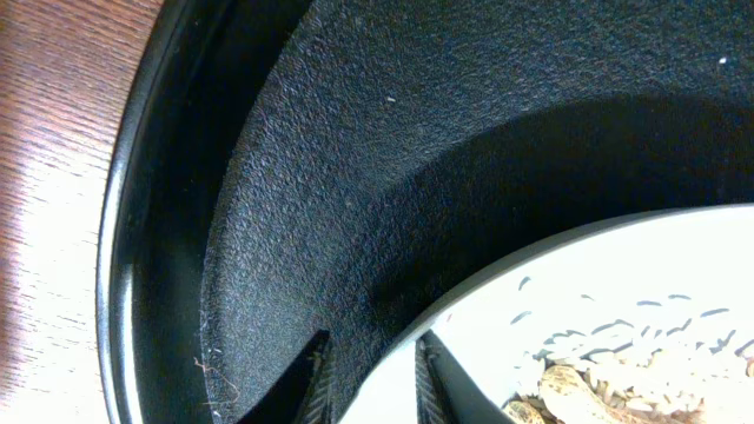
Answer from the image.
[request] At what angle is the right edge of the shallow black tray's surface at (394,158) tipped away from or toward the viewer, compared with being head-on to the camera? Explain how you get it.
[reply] Normal (right, down, forward): x=-0.01, y=0.29, z=-0.96
Result: Away by 2°.
